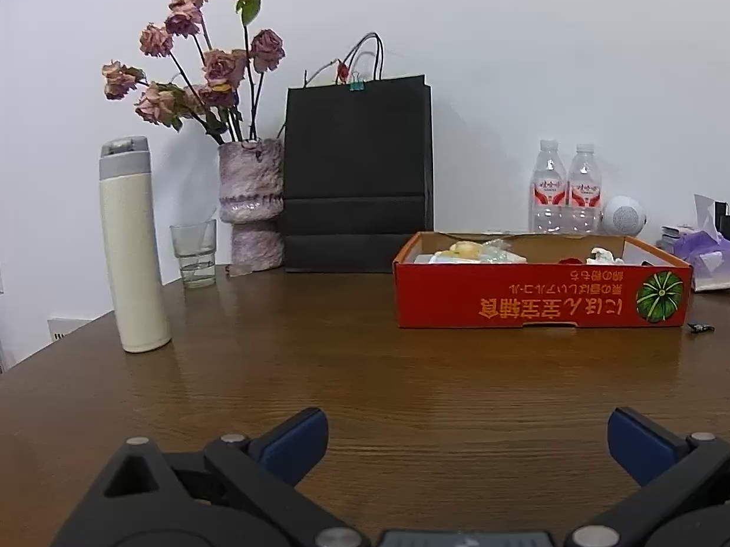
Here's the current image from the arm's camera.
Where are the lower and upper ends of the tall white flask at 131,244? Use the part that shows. 150,350 and 125,137
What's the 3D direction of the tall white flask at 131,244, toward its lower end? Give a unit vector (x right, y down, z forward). x=0.05, y=0.97, z=0.24
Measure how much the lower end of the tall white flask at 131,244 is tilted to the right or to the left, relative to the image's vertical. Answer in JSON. {"direction": "right", "degrees": 7}
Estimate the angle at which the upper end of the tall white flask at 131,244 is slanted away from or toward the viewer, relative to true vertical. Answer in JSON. {"direction": "toward", "degrees": 1}
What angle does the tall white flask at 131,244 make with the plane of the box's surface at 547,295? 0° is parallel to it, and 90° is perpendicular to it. 2 deg
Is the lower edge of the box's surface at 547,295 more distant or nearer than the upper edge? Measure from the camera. more distant
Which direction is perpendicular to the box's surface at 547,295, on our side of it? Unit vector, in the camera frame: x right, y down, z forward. x=-0.22, y=0.28, z=-0.94
